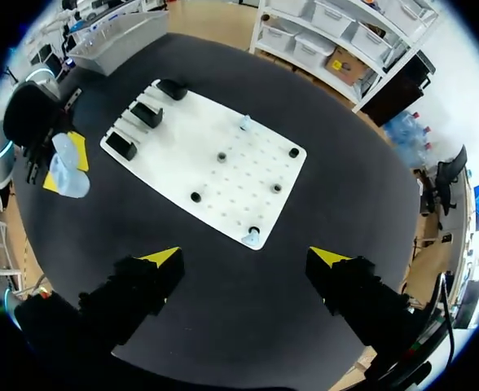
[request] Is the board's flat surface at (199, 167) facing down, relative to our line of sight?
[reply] No.
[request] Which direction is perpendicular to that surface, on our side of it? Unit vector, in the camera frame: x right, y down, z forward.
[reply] [0.08, -0.18, -0.98]
